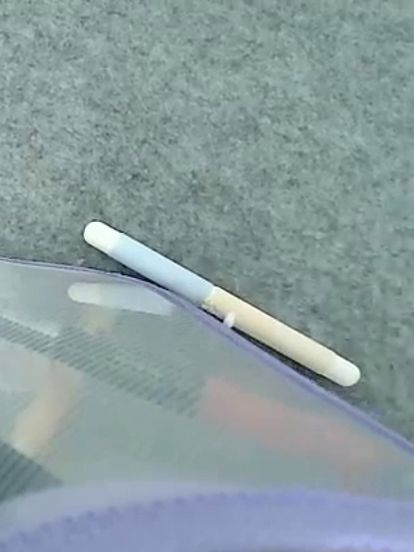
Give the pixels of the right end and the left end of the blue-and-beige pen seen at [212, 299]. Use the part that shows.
[357, 381] and [86, 227]
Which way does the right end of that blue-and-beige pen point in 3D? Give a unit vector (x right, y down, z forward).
(0.83, 0.51, 0.23)
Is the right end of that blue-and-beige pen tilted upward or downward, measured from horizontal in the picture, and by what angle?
30 degrees downward
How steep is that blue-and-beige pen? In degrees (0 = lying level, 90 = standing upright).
3 degrees
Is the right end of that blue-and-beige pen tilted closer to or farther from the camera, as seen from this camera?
Farther from the camera
